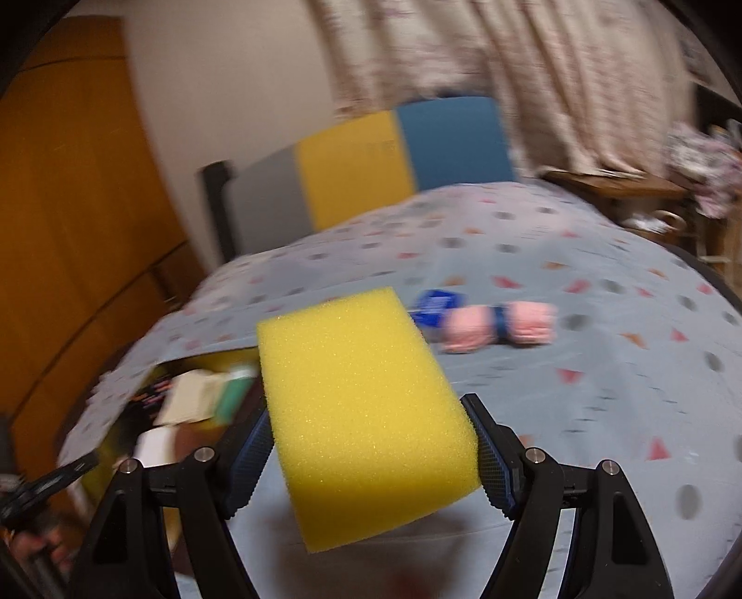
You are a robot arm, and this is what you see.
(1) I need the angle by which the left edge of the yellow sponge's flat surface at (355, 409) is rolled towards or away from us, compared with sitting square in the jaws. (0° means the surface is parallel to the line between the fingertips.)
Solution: 0°
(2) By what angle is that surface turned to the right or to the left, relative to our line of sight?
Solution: to the left by 3°
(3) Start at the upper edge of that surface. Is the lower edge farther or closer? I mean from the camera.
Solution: closer
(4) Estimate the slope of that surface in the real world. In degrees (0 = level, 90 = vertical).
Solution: 20°
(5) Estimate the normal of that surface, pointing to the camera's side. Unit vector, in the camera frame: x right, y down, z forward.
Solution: [0.00, -0.73, -0.68]
